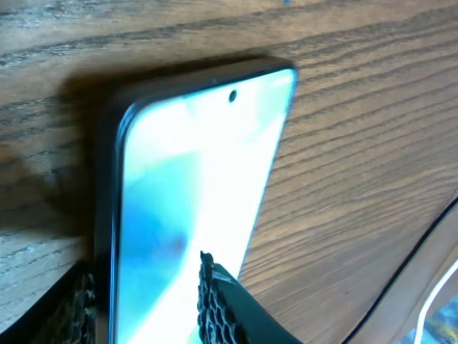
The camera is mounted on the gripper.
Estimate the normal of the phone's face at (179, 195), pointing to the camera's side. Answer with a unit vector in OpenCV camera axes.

x=0.69, y=0.45, z=-0.57

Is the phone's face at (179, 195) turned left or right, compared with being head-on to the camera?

right

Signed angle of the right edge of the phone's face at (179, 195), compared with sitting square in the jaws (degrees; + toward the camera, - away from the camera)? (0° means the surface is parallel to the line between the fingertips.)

-33

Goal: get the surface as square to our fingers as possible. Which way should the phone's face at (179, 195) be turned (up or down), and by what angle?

turn it 4° up

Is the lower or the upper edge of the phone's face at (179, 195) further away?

the lower edge

